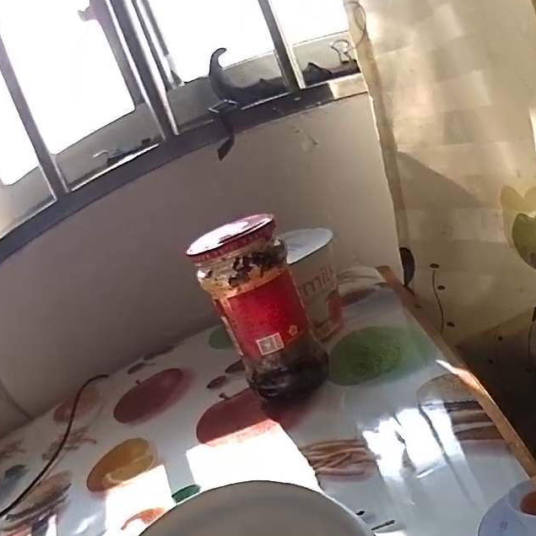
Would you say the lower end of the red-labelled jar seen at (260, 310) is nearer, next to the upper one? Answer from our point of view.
No

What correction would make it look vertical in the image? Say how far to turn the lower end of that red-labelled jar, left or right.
Turn it left by 22°

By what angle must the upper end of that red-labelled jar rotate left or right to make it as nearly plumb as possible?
Turn it left by 1°

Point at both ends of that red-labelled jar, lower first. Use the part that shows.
(296, 397) and (225, 224)

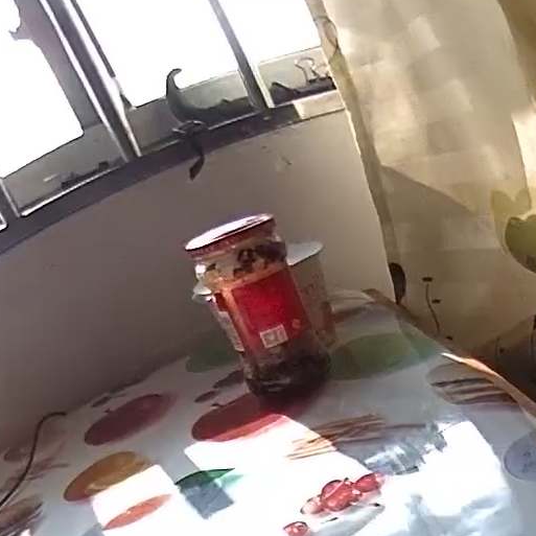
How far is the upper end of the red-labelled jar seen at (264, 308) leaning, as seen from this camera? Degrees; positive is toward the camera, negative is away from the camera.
13

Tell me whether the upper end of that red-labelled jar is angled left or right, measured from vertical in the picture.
Left

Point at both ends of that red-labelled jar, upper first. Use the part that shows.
(226, 223) and (300, 394)

